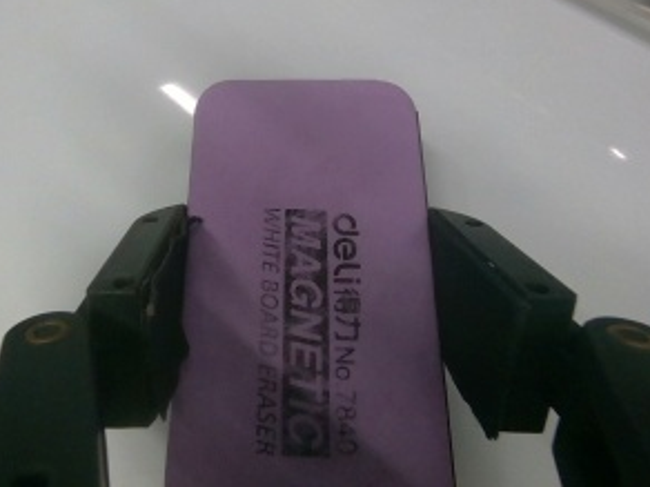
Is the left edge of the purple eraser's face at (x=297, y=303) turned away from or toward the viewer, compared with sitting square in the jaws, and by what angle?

4° away from the viewer

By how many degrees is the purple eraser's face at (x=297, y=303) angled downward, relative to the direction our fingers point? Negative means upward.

-35

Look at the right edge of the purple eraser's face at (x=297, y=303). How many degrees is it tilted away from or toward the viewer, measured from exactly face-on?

1° away from the viewer

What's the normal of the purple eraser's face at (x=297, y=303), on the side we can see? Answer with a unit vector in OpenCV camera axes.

x=0.07, y=-0.25, z=-0.97

